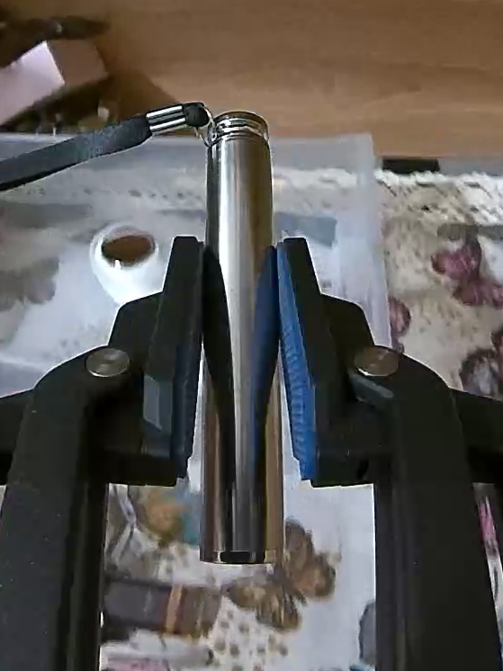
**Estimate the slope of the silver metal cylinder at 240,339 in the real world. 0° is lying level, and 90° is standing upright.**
25°

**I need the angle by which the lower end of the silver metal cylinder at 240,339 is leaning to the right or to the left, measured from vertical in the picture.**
0°

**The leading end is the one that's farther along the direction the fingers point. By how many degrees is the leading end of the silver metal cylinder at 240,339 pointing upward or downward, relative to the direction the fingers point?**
Up by 41°

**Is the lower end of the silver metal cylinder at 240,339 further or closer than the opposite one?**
Closer

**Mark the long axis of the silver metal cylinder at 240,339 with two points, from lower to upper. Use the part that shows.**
239,563 and 241,111

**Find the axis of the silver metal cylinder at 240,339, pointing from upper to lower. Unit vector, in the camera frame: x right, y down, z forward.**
[0.00, 0.98, -0.21]

